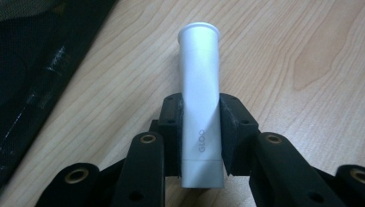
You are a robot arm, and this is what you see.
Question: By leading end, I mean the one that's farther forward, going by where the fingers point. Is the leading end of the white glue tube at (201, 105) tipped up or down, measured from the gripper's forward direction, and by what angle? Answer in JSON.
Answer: {"direction": "up", "degrees": 63}

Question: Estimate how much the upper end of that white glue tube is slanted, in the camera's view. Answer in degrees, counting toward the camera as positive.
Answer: -10

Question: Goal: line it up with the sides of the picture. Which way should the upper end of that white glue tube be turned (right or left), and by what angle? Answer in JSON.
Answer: {"turn": "right", "degrees": 1}

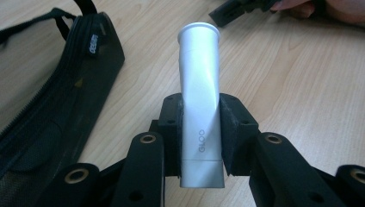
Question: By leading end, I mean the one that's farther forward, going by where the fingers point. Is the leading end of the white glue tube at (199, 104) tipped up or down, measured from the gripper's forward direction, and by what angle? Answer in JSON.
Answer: {"direction": "up", "degrees": 53}

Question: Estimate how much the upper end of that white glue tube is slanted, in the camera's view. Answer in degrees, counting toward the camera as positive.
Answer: -23

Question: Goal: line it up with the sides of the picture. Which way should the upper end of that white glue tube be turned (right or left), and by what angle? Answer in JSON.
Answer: {"turn": "right", "degrees": 3}

